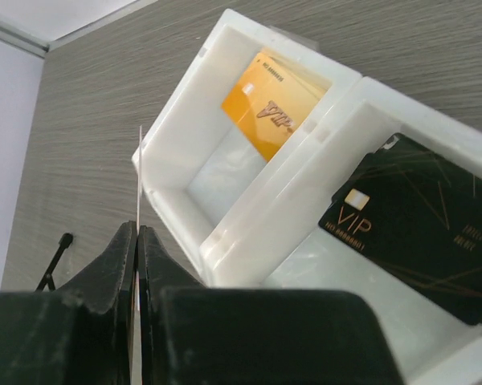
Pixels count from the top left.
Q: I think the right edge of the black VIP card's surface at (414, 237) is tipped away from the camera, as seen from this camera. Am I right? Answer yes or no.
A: No.
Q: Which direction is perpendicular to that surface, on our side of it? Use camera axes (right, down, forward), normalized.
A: (-0.54, -0.17, -0.83)
